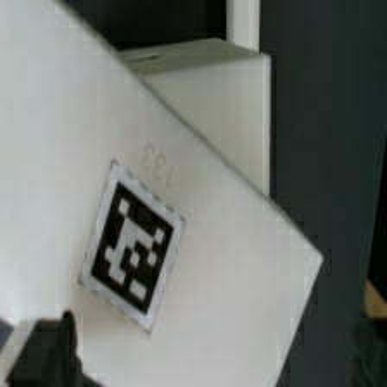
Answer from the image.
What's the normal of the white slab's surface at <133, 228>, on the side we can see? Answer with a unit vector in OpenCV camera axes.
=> [0.13, 0.28, -0.95]
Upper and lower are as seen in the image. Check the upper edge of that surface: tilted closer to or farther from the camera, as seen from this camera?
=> closer
